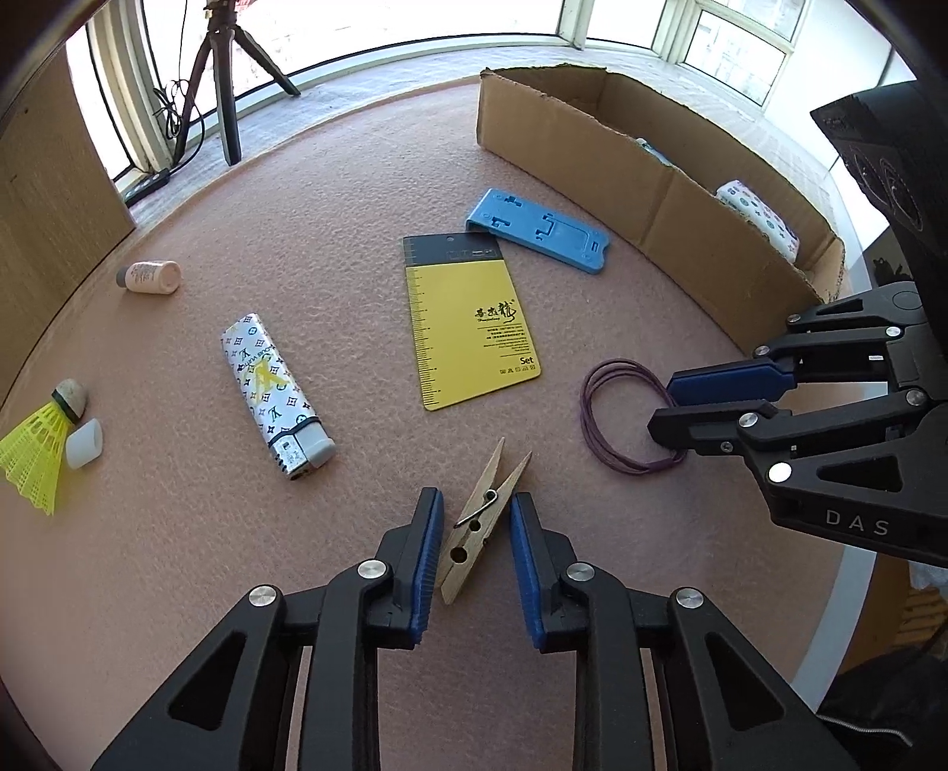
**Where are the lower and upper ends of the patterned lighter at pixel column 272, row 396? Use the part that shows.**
column 313, row 470 and column 237, row 320

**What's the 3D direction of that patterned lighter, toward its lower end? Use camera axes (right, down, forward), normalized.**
(0.63, 0.73, -0.28)

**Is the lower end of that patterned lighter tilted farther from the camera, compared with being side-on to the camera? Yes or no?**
No.

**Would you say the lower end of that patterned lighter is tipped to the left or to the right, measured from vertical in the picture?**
To the right.

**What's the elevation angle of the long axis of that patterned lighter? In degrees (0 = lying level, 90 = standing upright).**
0°.

